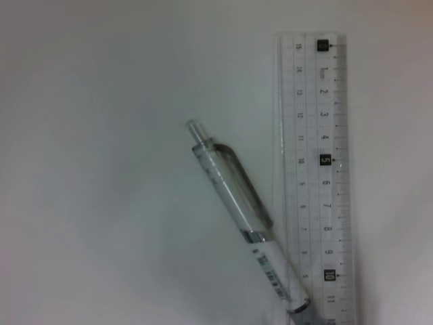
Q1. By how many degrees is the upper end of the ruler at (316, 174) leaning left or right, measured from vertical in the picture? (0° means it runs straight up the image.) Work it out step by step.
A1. Ends: upper (308, 29); lower (326, 324)
Result: left by 3°

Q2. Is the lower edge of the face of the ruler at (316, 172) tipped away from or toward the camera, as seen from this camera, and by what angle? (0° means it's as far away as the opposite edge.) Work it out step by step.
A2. Normal (right, down, forward): x=-0.13, y=0.00, z=-0.99
Result: away by 2°

